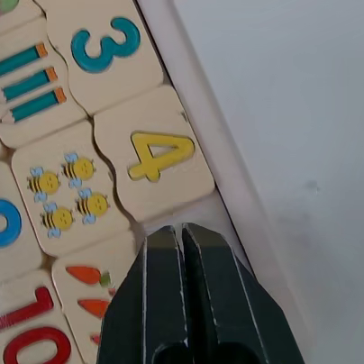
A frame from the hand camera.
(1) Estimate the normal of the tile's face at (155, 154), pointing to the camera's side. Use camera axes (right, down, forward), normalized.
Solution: x=0.05, y=-0.11, z=-0.99
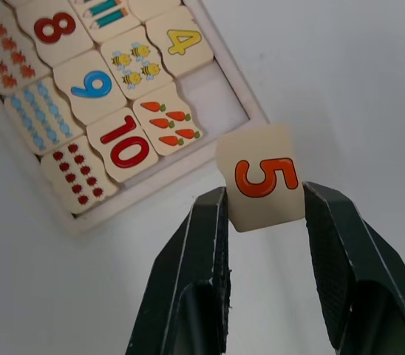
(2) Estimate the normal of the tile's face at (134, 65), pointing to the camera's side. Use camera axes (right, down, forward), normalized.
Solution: x=0.06, y=0.01, z=-1.00
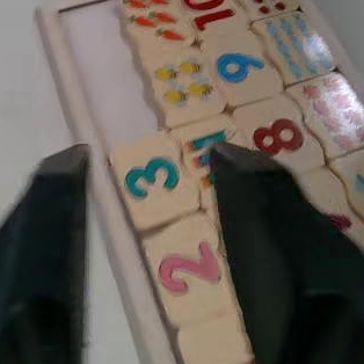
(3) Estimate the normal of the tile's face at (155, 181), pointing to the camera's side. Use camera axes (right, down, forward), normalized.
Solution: x=0.14, y=-0.30, z=-0.94
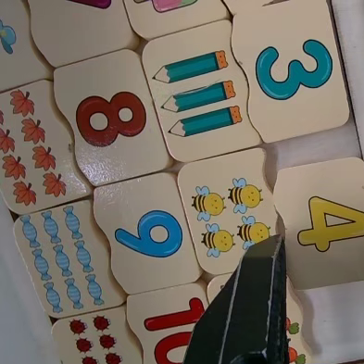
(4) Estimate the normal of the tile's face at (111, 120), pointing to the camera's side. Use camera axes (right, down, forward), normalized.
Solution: x=-0.32, y=0.10, z=-0.94
